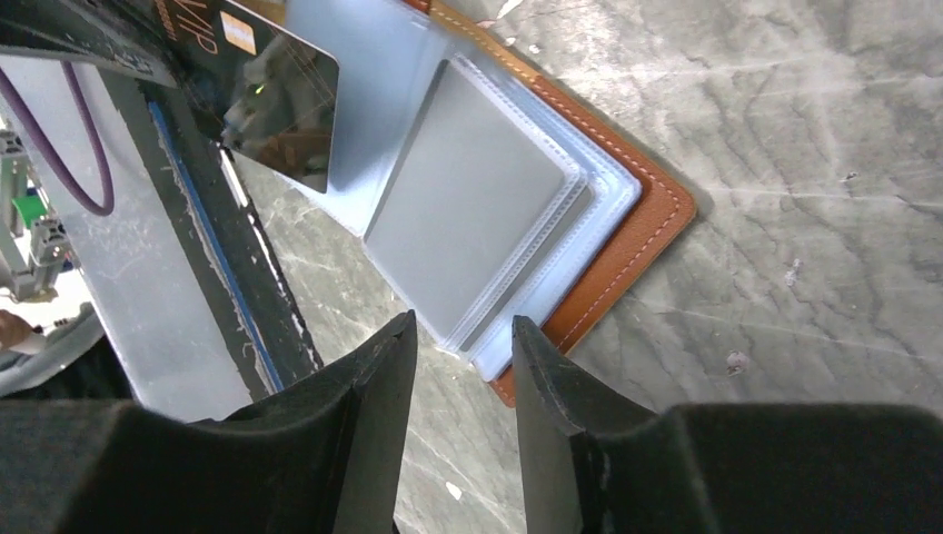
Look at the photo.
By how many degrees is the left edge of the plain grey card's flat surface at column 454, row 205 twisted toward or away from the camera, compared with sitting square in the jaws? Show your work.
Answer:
Normal (right, down, forward): (-0.63, 0.32, -0.71)
Line between the fingertips: (1.00, 0.00, -0.02)
Result: away from the camera by 38°
